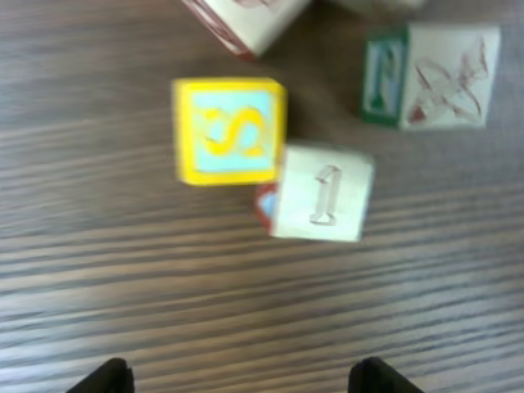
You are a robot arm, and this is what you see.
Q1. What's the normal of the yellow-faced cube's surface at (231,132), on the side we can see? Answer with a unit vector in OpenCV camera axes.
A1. x=0.19, y=0.27, z=-0.94

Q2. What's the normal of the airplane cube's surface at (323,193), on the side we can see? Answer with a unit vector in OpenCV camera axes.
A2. x=0.18, y=0.27, z=-0.95

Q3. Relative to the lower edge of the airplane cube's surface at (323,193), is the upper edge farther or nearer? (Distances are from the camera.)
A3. Nearer.

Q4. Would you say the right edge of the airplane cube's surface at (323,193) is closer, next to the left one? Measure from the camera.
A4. No.

